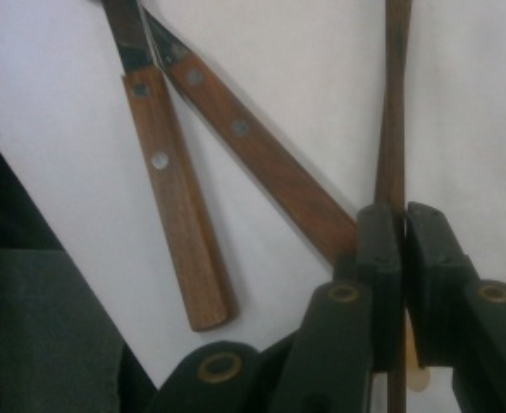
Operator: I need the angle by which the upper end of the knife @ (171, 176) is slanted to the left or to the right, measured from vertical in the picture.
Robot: left by 17 degrees
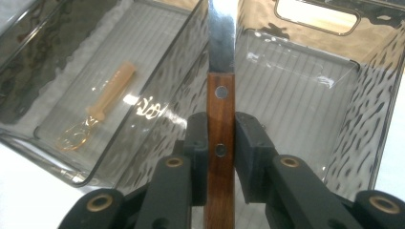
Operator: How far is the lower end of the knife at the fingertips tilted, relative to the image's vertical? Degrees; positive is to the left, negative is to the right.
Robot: 1
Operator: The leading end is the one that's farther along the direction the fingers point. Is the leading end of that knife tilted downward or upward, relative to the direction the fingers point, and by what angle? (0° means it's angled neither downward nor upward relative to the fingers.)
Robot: up by 72 degrees
